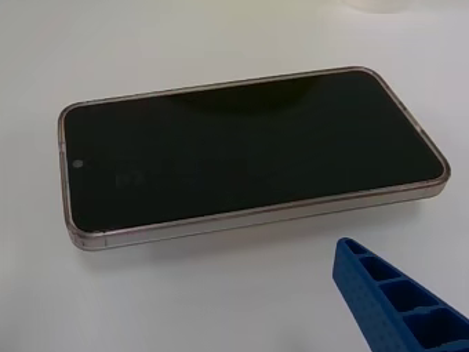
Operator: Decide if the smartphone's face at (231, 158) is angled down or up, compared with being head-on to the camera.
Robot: up
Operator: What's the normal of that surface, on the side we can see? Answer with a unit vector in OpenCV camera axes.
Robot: (0.09, -0.65, -0.76)
